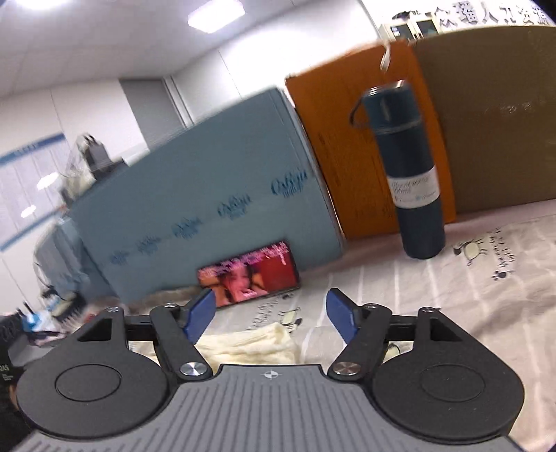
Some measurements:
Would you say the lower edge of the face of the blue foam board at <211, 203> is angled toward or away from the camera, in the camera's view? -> Away
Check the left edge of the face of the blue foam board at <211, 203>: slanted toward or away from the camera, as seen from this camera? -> Away
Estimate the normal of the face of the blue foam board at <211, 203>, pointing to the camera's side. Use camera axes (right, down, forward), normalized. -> [-0.08, 0.42, -0.90]
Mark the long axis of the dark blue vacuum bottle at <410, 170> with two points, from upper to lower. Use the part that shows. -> <381, 85> and <428, 259>
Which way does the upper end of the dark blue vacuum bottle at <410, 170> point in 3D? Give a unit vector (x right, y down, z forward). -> [-0.41, -0.85, -0.33]
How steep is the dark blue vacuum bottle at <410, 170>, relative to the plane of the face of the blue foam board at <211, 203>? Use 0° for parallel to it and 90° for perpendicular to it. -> 1 deg
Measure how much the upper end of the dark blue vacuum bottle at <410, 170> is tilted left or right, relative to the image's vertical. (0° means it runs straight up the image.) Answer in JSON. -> {"direction": "left", "degrees": 15}
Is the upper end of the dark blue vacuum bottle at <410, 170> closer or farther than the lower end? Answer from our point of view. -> Closer
